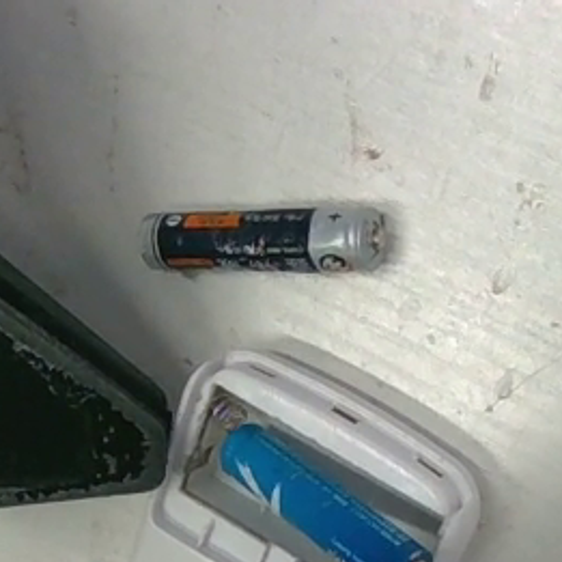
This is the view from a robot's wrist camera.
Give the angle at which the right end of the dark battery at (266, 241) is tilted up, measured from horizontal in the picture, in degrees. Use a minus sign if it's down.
0
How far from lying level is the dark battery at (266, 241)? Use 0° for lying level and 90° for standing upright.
1 degree
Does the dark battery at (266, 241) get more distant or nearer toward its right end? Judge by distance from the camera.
nearer
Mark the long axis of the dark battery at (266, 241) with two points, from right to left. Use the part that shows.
(384, 241) and (143, 241)
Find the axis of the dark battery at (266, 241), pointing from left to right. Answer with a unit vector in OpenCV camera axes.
x=0.89, y=0.00, z=-0.46
